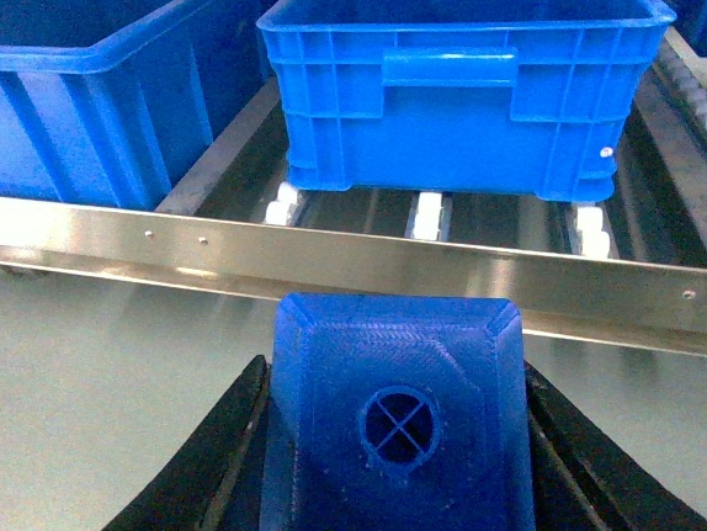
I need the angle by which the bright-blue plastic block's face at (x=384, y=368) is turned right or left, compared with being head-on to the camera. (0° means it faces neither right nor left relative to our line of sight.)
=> 1 deg left.
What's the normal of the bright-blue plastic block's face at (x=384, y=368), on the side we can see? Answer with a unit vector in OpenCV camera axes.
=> [-0.08, -0.13, -0.99]
